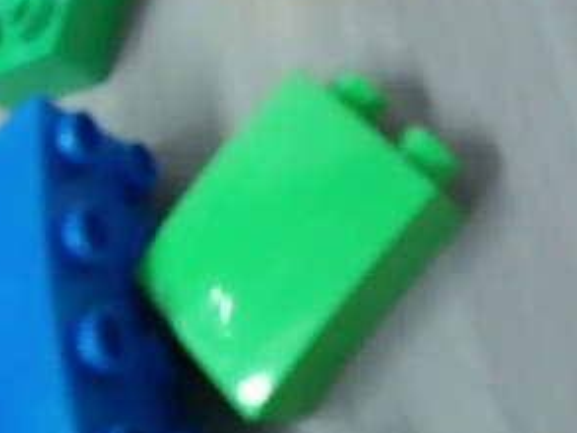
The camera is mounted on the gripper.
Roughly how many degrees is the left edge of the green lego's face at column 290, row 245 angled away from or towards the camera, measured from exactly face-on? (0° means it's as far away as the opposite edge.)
away from the camera by 27°

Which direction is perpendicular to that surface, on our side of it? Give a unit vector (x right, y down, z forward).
[-0.44, -0.27, -0.86]

